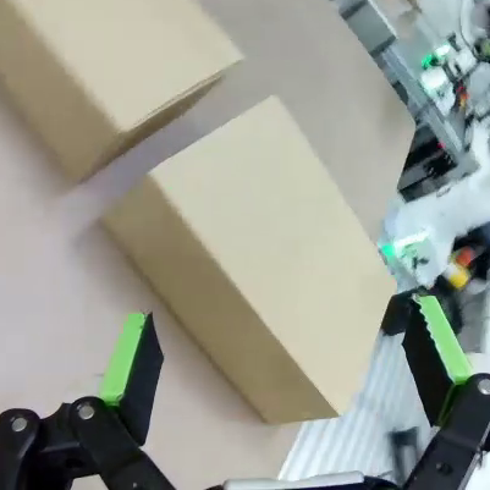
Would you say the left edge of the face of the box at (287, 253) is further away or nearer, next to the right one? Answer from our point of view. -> nearer
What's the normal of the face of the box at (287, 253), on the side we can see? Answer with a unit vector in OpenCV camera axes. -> x=0.64, y=-0.29, z=-0.71
